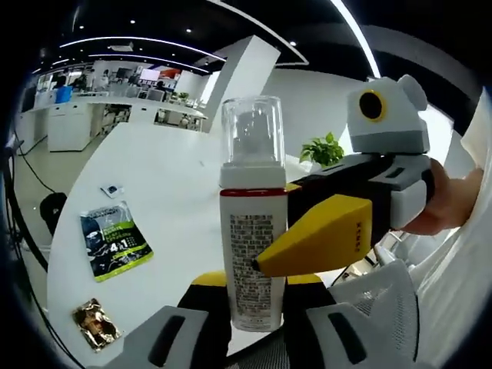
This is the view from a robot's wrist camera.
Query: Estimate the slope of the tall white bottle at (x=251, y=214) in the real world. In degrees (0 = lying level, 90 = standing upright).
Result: 59 deg
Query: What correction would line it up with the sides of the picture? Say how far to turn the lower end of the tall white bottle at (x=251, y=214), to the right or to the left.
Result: turn it right by 1 deg
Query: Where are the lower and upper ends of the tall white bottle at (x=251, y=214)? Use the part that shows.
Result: (x=249, y=331) and (x=253, y=96)
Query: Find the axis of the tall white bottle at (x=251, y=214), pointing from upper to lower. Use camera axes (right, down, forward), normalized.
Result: (-0.02, 1.00, 0.00)
